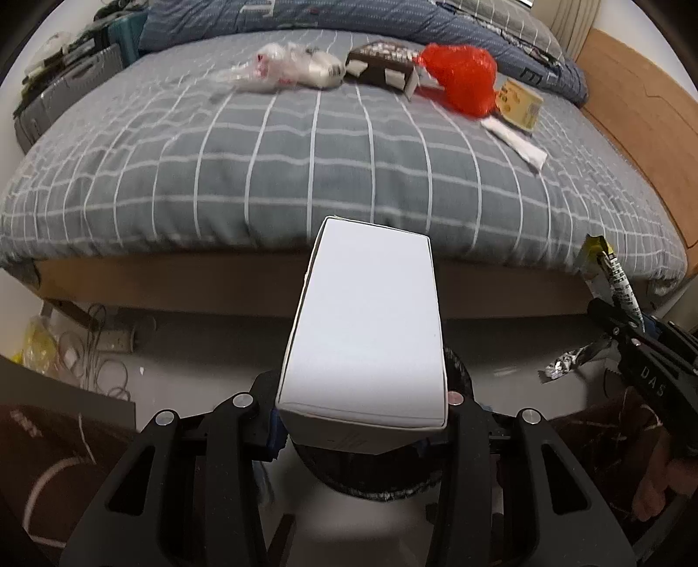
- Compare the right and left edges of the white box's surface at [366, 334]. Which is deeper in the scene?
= the right edge
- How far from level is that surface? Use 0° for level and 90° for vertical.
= 10 degrees
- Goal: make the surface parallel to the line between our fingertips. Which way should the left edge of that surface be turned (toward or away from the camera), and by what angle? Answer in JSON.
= {"turn": "away", "degrees": 6}
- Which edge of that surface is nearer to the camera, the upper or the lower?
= the lower edge
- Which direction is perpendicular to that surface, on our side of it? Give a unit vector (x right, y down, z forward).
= [0.12, -0.61, -0.78]
